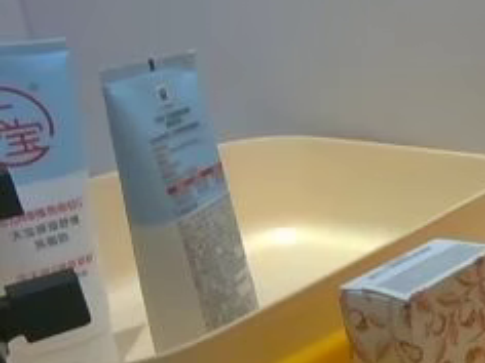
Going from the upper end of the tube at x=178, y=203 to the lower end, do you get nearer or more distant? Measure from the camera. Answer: more distant
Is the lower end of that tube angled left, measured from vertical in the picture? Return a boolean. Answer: false
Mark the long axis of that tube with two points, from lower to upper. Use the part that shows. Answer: x=209, y=343 and x=145, y=55
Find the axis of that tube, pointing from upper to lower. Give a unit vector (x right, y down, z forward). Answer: (0.14, 0.96, 0.25)
